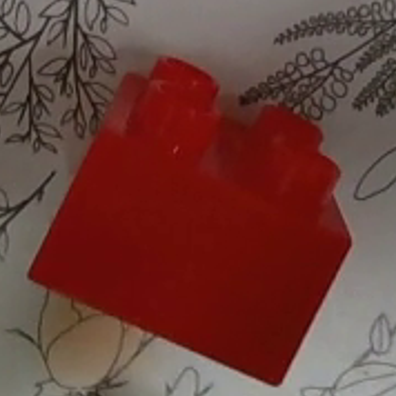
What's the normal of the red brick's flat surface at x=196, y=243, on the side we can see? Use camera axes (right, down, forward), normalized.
(0.00, 0.36, -0.93)
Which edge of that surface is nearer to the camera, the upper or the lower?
Upper
